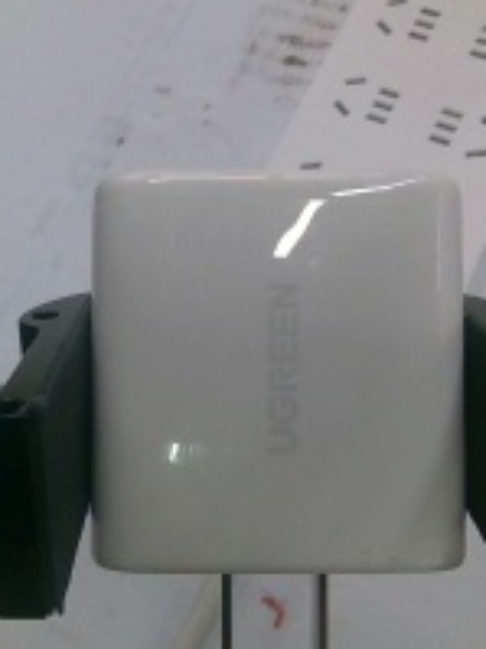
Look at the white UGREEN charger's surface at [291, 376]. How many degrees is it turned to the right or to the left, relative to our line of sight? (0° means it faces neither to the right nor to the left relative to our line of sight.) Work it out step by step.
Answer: Normal (right, down, forward): (0.03, -0.09, -1.00)
Result: to the right by 6 deg
